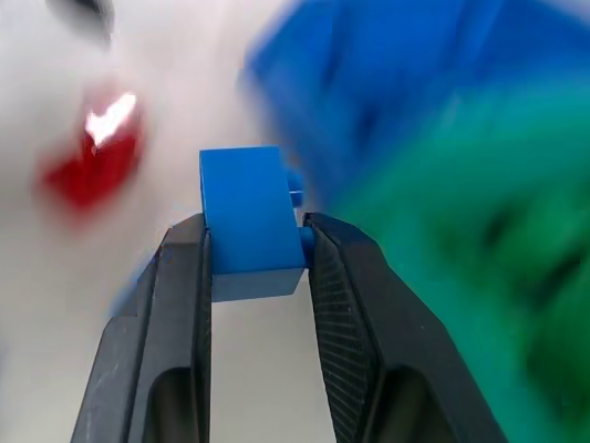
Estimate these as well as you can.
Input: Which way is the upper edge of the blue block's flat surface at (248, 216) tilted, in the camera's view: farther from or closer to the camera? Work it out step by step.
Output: Normal (right, down, forward): (0.11, -0.50, -0.86)
Result: Farther from the camera
